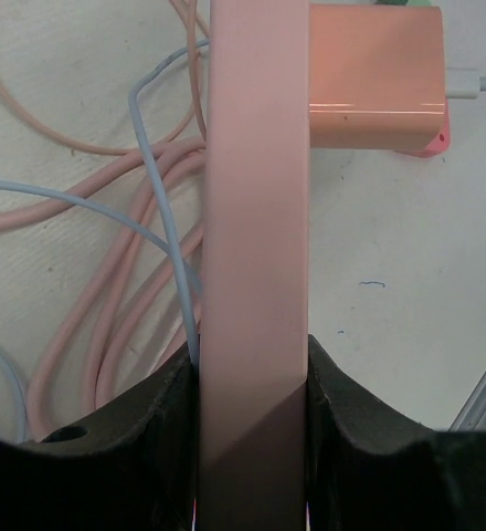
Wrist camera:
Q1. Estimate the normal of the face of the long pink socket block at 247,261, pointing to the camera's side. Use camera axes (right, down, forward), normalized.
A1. (-0.08, -0.09, -0.99)

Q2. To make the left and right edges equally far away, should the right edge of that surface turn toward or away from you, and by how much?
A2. turn it 4° away from me

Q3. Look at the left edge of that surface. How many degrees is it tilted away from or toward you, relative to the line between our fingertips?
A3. 1° away from me

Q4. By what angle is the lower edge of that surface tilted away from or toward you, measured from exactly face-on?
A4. 6° toward me

